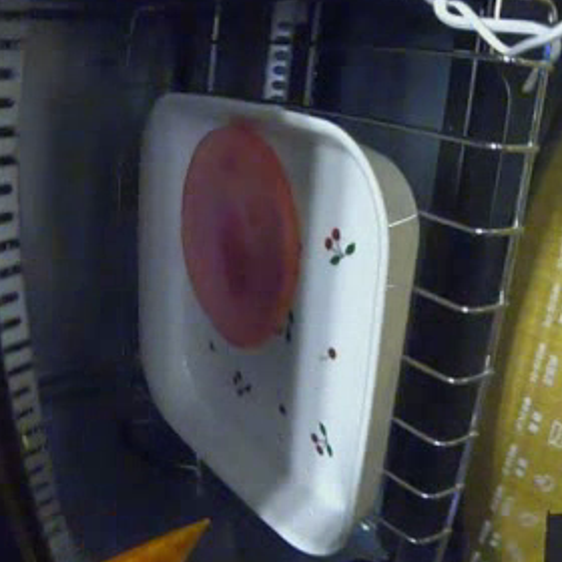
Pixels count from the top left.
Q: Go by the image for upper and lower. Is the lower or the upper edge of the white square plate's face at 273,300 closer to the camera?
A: upper
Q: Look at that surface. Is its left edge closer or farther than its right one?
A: farther
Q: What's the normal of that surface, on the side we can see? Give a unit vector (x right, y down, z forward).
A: [-0.78, 0.15, -0.61]
